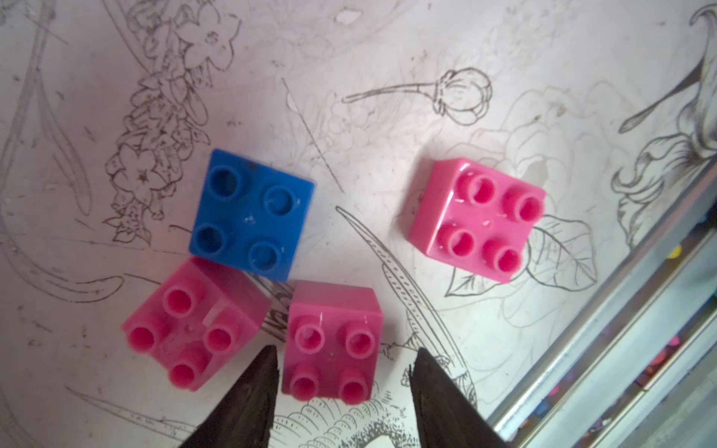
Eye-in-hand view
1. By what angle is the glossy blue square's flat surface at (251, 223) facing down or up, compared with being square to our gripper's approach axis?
up by 20°
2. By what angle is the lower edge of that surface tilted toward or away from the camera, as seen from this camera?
away by 8°
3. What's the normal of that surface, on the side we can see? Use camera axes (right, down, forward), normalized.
x=0.14, y=0.14, z=-0.98
